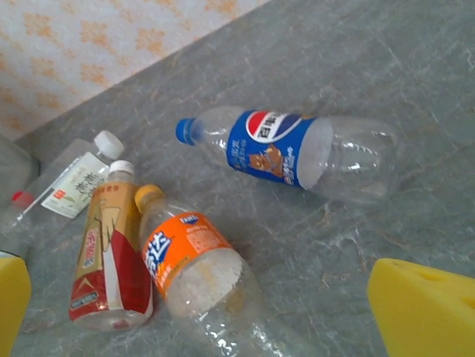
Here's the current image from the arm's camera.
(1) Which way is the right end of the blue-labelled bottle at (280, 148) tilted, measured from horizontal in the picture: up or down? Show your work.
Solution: Ends: right (398, 174); left (177, 125)
Result: down
